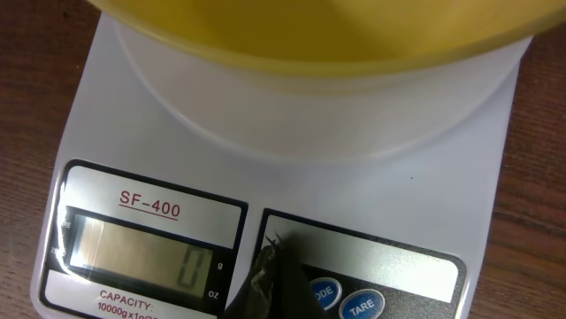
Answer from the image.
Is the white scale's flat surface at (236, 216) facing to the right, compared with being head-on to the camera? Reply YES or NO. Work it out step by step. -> Normal (right, down, forward): [-0.08, -0.01, -1.00]
Result: NO
